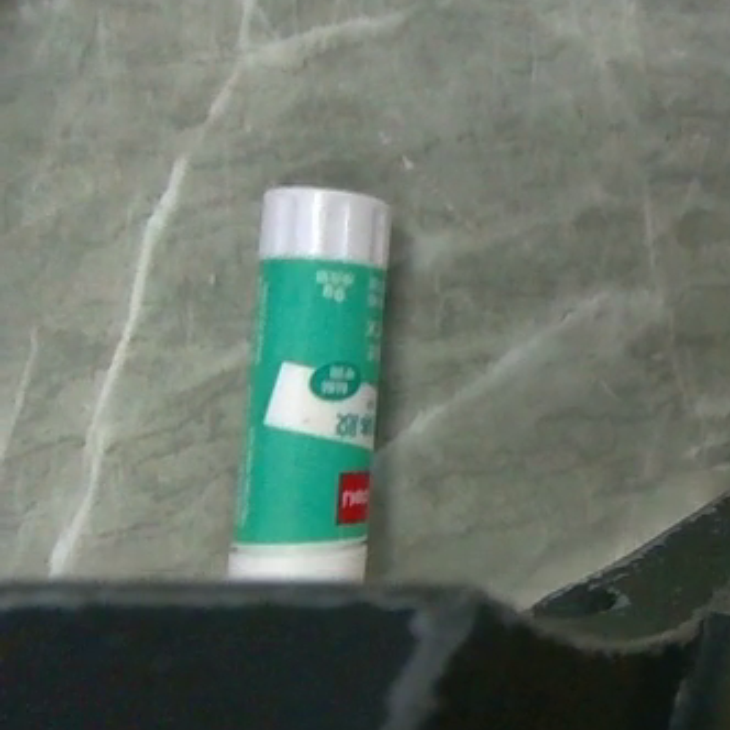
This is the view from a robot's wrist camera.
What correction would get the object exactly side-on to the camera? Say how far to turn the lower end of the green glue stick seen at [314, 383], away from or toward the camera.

Turn it 2° away from the camera

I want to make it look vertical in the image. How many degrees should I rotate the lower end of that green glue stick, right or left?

Turn it 5° right

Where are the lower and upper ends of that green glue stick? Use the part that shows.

[296, 583] and [332, 189]

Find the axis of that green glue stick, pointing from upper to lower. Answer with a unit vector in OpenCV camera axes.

(-0.06, 1.00, -0.06)

